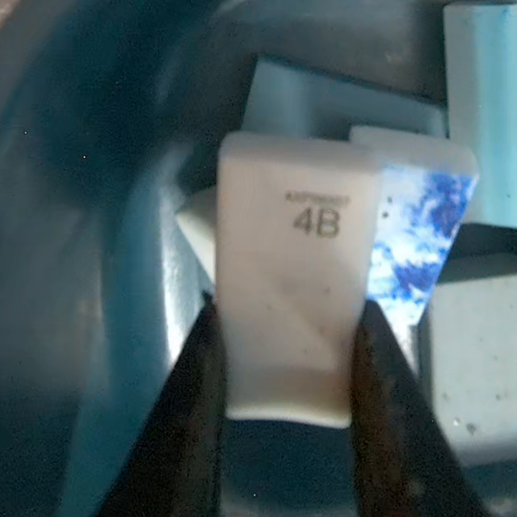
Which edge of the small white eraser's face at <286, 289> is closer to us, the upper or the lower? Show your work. Normal (right, down, forward): (-0.09, 0.54, -0.84)
Result: upper
